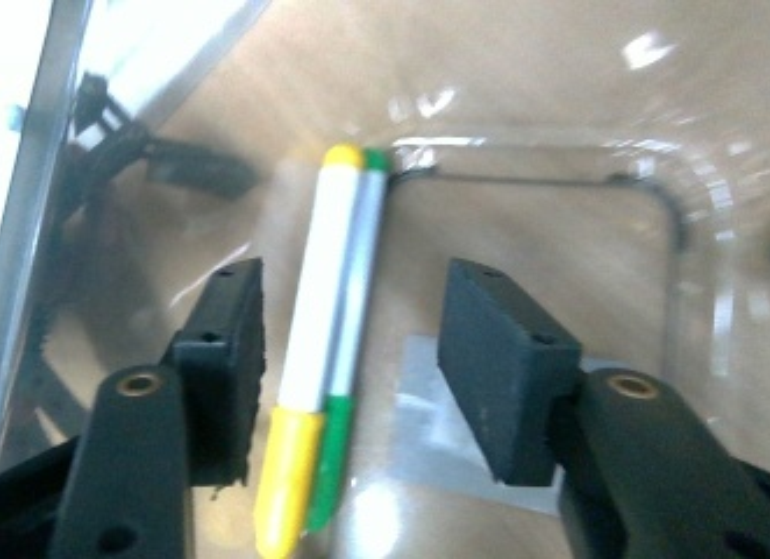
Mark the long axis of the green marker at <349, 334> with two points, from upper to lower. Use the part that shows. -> <375, 149> and <322, 532>
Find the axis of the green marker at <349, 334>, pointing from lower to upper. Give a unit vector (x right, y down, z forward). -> x=0.13, y=-0.99, z=0.08
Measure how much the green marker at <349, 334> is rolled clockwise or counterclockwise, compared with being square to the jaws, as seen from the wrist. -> clockwise by 8°
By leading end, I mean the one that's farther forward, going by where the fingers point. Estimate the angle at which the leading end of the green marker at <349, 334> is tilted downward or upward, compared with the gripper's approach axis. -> upward by 69°
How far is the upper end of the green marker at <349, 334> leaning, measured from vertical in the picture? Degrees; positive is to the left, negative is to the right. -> -8
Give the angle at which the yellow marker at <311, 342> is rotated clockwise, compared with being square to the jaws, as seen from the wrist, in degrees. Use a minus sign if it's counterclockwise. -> 11
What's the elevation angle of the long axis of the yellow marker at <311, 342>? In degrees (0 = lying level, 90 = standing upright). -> 3°
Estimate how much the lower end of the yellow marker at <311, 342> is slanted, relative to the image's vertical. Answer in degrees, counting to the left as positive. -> 10
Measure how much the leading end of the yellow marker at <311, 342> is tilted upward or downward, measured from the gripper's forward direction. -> upward by 64°
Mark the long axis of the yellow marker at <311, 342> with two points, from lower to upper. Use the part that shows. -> <273, 558> and <346, 144>
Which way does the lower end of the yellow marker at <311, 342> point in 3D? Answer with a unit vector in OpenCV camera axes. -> x=-0.15, y=0.98, z=-0.16
